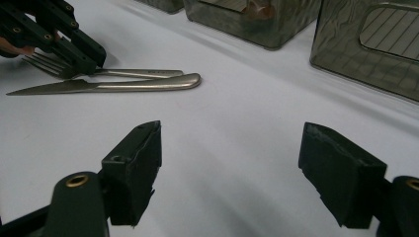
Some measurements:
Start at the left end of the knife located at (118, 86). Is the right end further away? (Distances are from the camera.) no
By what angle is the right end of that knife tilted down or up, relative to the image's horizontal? 2° up
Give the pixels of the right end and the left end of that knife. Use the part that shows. (201, 83) and (6, 90)
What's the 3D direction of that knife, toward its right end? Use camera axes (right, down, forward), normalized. [0.97, 0.01, -0.24]
